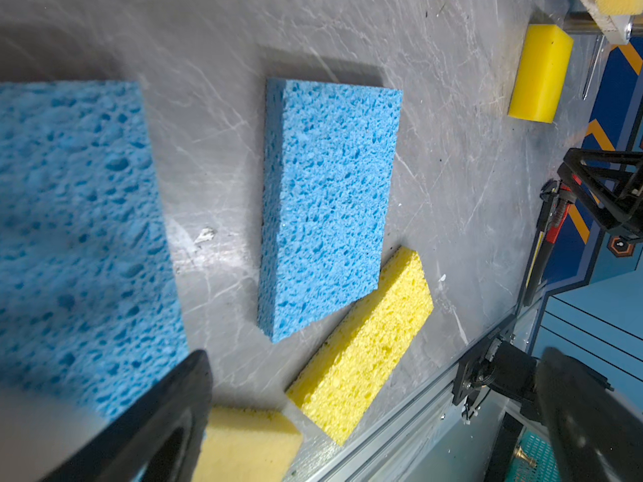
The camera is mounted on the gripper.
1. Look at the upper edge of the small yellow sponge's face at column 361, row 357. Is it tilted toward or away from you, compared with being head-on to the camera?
Toward
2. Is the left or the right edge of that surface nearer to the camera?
Left
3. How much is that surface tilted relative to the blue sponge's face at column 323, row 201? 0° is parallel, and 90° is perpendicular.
1 deg
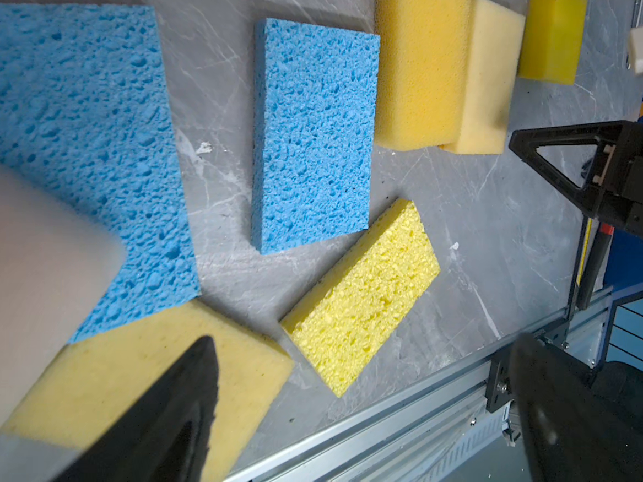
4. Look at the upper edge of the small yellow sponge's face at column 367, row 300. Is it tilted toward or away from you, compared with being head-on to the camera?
Toward
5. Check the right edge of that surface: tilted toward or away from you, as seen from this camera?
Away
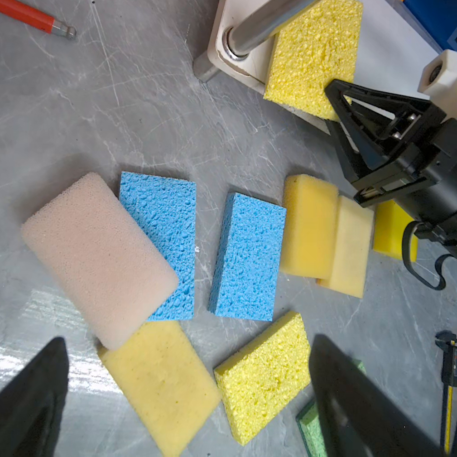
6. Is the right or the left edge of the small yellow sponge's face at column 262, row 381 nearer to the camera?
Left
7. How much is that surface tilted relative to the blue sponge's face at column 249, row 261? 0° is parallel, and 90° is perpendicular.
1 deg
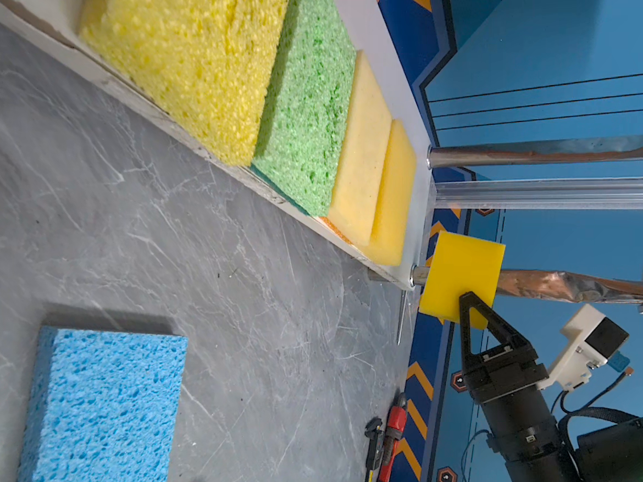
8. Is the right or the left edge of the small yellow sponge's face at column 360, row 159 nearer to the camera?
Left
